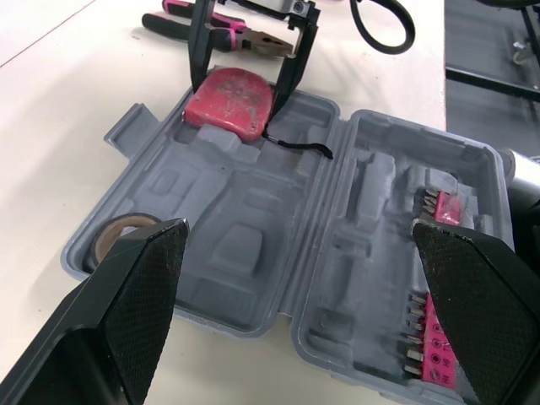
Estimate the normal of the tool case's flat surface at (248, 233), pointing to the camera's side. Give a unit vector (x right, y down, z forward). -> x=0.08, y=-0.53, z=-0.84
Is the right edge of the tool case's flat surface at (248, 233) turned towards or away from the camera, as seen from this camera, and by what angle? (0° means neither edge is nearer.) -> Away by 2°
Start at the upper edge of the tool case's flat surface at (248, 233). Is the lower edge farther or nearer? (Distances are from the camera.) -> Nearer
